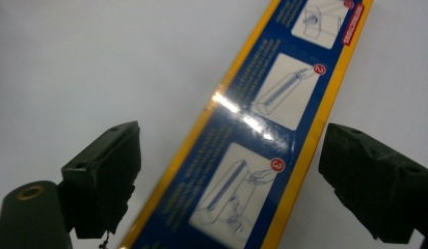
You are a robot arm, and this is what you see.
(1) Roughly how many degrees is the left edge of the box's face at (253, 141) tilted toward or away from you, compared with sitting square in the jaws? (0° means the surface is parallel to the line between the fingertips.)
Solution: Away from me by 2°
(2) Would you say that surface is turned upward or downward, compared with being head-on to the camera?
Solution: Upward
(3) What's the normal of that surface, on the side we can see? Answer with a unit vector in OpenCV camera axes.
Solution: [0.01, -0.37, -0.93]
